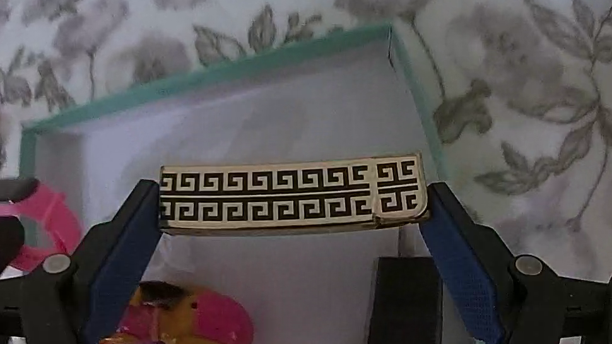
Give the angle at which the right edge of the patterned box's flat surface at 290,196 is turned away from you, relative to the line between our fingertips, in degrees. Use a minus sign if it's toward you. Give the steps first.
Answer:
Normal (right, down, forward): (0.00, -0.37, -0.93)
Line between the fingertips: (1.00, 0.00, 0.05)
Result: -3
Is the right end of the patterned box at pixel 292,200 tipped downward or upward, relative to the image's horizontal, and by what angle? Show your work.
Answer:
Ends: right 427,187; left 157,203
Result: up by 3°
